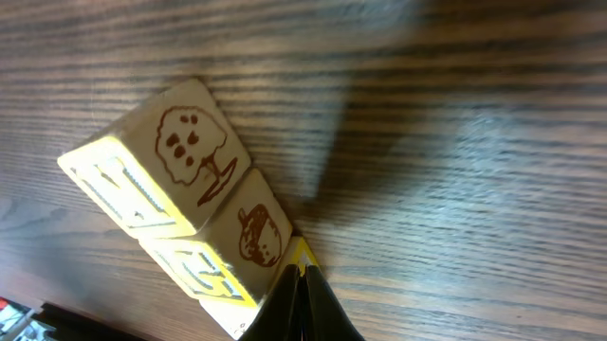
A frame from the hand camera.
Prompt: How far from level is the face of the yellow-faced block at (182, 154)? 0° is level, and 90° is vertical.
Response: 87°

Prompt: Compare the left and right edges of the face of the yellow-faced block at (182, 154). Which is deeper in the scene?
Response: right

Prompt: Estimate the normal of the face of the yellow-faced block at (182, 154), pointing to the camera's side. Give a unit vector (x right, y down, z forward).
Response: x=0.82, y=-0.14, z=-0.55

